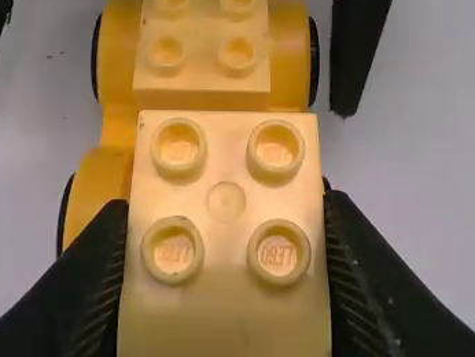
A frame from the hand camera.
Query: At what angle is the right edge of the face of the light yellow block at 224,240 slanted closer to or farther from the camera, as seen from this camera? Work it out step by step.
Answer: Normal (right, down, forward): [0.03, -0.23, -0.97]
Result: 0°
